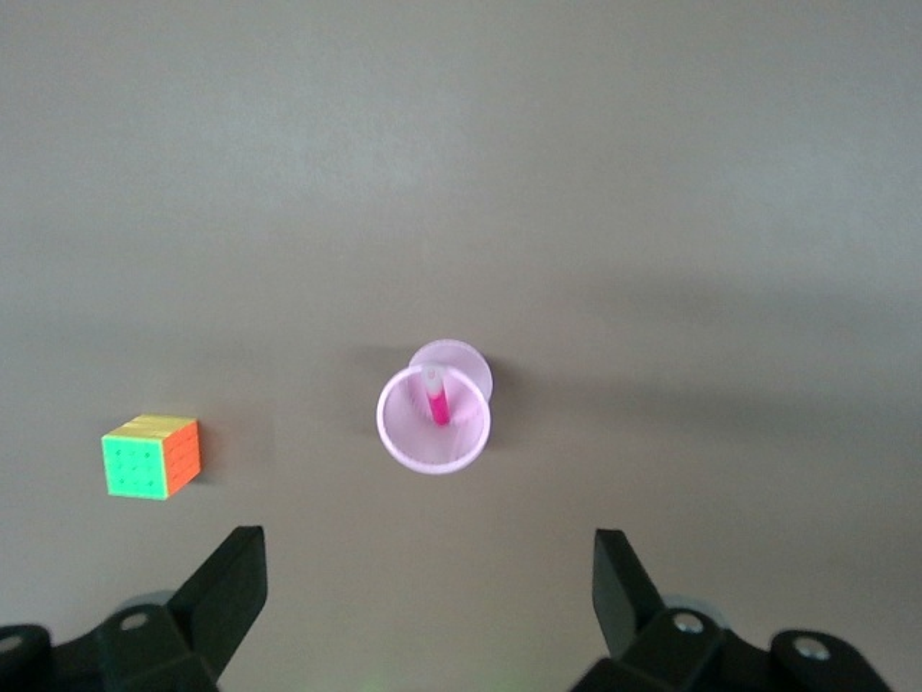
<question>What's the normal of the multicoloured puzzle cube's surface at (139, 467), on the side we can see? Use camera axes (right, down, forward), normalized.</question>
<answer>[-0.09, 0.22, -0.97]</answer>
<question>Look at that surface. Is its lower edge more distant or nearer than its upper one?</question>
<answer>More distant</answer>
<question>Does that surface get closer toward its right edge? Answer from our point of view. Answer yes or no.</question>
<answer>Yes</answer>
